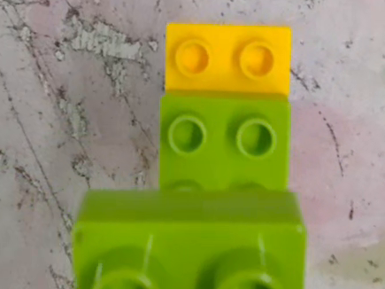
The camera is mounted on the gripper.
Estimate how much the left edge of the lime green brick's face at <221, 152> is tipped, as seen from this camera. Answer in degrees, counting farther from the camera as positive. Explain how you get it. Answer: Normal (right, down, forward): (0.05, 0.26, -0.96)
Result: -6
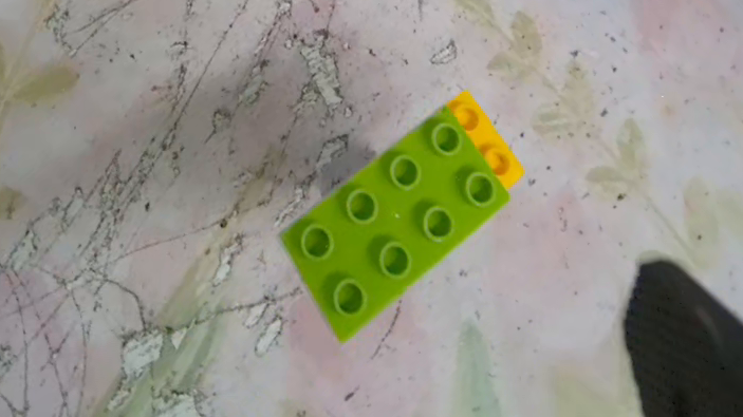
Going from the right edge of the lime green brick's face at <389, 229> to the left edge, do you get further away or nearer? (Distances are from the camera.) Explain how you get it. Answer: Normal (right, down, forward): (0.14, -0.06, -0.99)
Result: Nearer.
